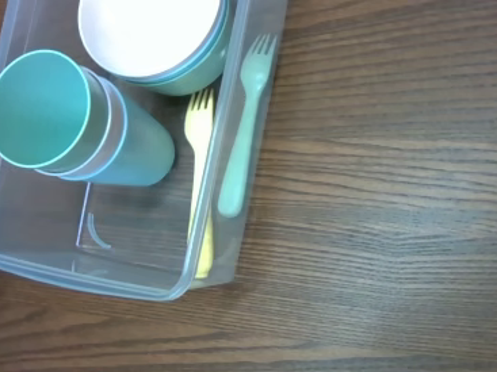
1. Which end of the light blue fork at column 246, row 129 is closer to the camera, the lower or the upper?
Lower
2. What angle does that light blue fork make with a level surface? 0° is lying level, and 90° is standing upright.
0°
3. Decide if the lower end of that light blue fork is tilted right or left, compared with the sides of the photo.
Left
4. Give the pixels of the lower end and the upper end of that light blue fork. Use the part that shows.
column 228, row 217 and column 266, row 33
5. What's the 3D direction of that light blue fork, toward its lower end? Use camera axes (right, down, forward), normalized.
(-0.20, 0.97, -0.15)
